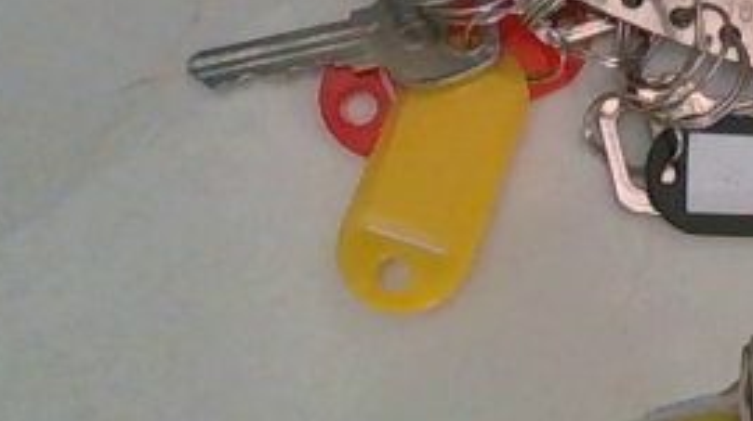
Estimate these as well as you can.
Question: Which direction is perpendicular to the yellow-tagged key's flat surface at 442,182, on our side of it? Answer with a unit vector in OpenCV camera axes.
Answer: [-0.06, -0.04, -1.00]

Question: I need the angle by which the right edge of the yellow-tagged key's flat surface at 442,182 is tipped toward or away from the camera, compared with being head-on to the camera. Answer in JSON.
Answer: {"direction": "none", "degrees": 0}

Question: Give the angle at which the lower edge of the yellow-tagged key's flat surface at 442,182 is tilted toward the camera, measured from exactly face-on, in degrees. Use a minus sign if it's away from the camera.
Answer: 4

